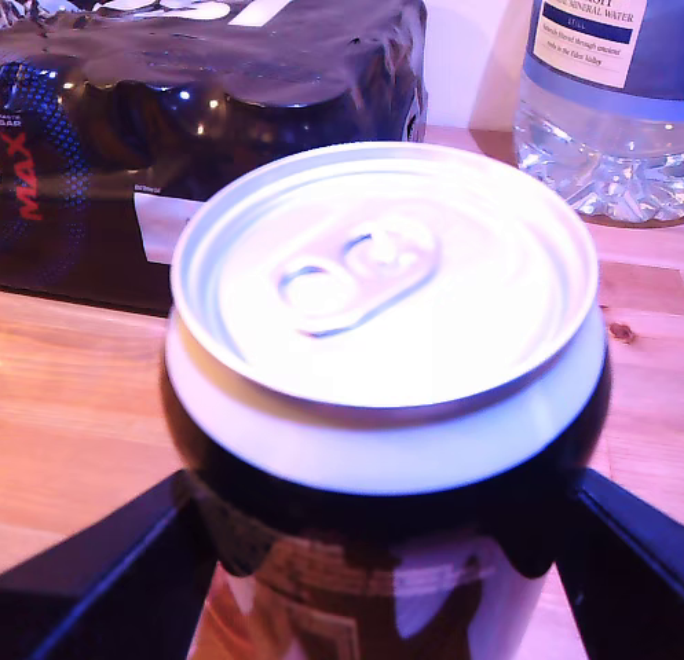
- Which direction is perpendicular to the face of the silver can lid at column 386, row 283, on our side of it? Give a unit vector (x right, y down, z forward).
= [-0.07, -0.68, -0.73]
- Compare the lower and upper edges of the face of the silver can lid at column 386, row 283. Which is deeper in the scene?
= The upper edge.
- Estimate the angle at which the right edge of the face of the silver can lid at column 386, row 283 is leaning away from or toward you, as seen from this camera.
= Toward me by 1 deg.
